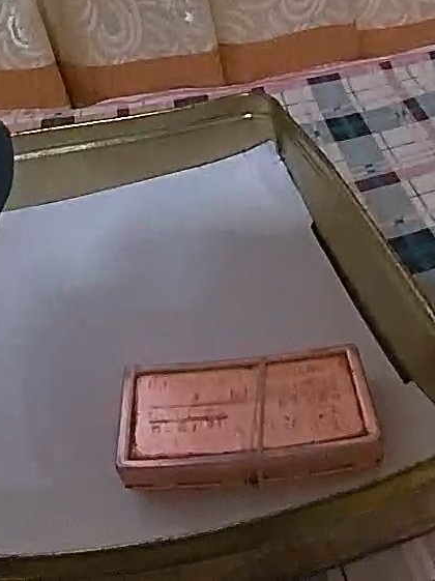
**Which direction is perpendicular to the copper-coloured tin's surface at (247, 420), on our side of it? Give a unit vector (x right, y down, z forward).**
(-0.12, -0.72, -0.68)

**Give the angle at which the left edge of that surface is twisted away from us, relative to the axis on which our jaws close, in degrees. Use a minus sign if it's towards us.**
7

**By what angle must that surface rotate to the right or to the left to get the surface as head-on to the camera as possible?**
Turn it right by 7°

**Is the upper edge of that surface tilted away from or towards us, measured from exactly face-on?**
Away

